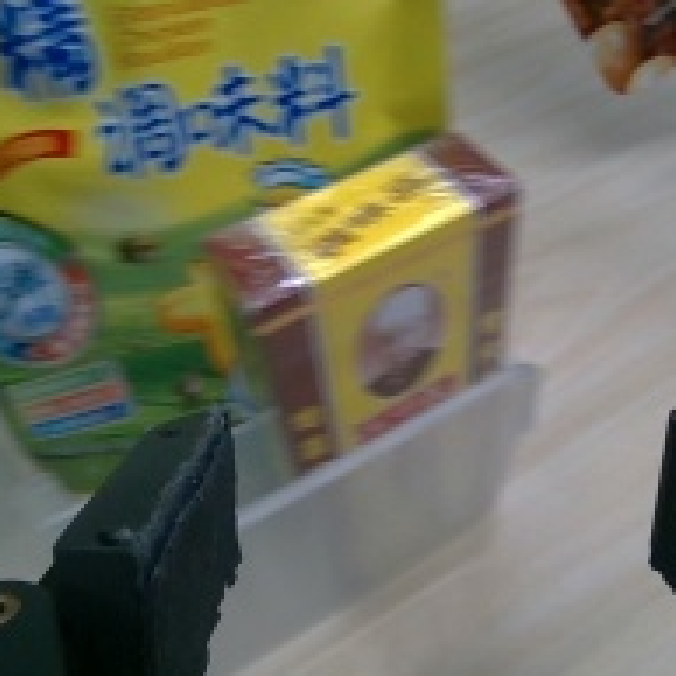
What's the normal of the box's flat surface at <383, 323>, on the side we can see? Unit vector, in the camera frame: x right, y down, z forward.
x=0.51, y=0.59, z=-0.63
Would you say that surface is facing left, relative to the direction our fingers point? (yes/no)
no
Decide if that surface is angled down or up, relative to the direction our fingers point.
down
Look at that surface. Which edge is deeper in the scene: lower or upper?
lower
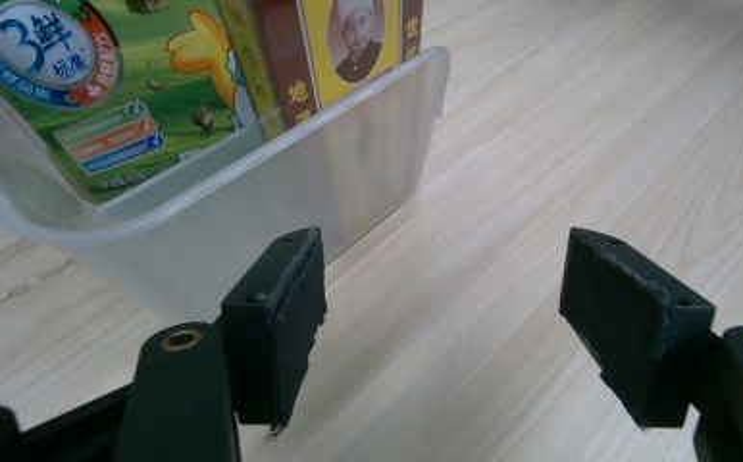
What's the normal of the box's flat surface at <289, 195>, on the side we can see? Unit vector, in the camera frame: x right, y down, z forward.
x=0.66, y=0.67, z=-0.33
